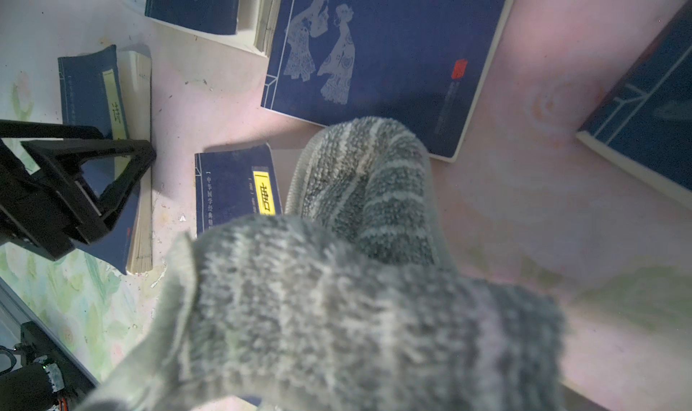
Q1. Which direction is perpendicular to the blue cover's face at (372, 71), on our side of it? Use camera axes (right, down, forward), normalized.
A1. [-0.38, 0.09, -0.92]

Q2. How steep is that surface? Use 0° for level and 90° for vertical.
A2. 2°.

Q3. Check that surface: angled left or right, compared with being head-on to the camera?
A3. Left.

